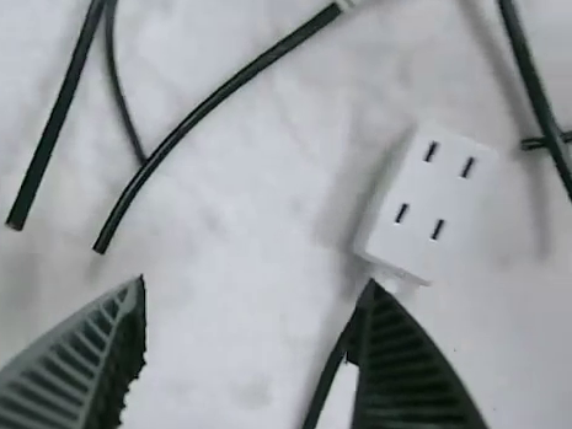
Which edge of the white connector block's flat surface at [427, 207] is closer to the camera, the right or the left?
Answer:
Left
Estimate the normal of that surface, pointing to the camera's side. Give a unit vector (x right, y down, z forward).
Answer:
[0.10, 0.05, -0.99]
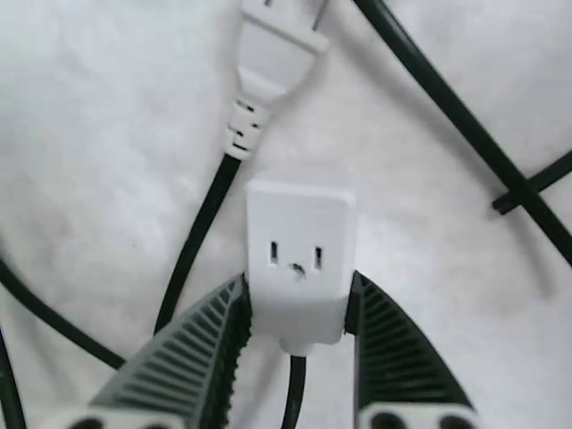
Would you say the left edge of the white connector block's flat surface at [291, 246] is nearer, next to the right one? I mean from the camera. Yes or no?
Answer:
No
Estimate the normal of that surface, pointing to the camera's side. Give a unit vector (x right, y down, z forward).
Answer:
[-0.19, 0.37, -0.91]
